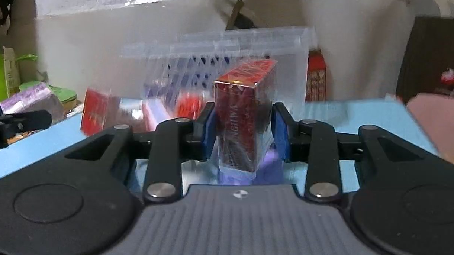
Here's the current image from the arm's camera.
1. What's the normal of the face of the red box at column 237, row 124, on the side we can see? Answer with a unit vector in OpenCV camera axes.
(-0.35, 0.45, -0.82)
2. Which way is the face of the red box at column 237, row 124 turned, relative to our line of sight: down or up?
Down.
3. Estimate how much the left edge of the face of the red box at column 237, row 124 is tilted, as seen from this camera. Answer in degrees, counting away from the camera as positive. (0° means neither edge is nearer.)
21
